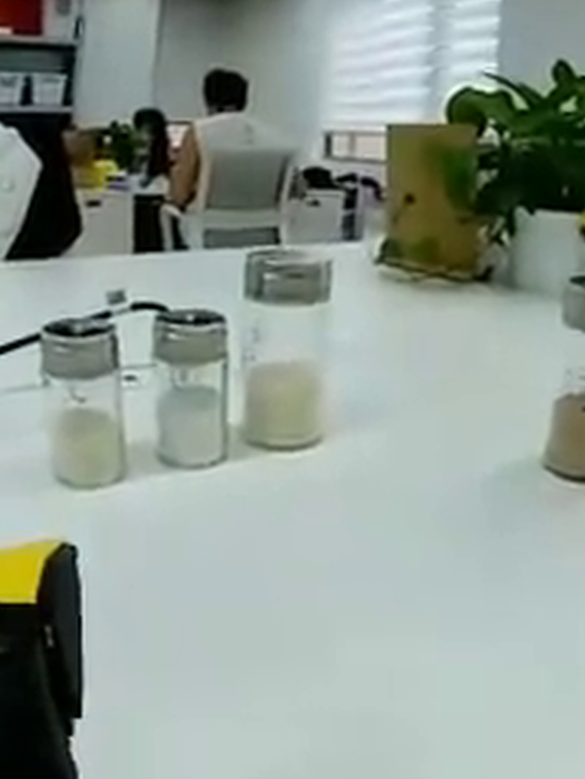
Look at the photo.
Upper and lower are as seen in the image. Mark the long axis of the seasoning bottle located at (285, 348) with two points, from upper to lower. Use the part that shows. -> (285, 249) and (285, 447)
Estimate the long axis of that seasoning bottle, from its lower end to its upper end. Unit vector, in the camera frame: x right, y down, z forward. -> [0.00, -0.94, -0.35]
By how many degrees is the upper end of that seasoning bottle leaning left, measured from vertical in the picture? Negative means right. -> 0
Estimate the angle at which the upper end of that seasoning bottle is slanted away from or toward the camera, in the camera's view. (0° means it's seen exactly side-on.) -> toward the camera by 17°
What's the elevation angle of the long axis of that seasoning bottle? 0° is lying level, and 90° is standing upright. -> 88°
